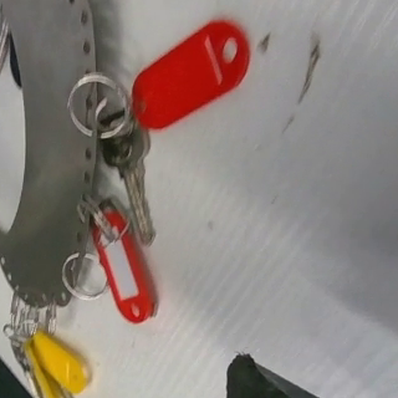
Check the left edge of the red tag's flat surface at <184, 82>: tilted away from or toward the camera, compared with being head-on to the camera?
away
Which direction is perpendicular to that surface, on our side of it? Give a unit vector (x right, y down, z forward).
[-0.56, 0.22, -0.80]
